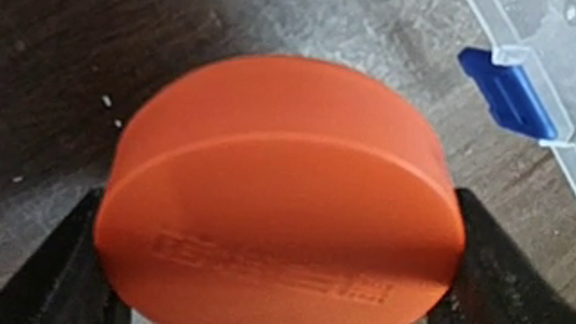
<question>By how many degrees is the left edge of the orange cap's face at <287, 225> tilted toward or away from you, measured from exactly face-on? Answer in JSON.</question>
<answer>{"direction": "toward", "degrees": 1}</answer>
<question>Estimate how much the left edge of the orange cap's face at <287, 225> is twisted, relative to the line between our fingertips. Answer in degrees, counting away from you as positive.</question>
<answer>0</answer>
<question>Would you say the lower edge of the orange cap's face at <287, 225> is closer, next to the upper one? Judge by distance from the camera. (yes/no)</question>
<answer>No</answer>
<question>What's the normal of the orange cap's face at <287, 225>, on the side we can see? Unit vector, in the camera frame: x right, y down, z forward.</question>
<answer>(0.01, 0.64, -0.77)</answer>
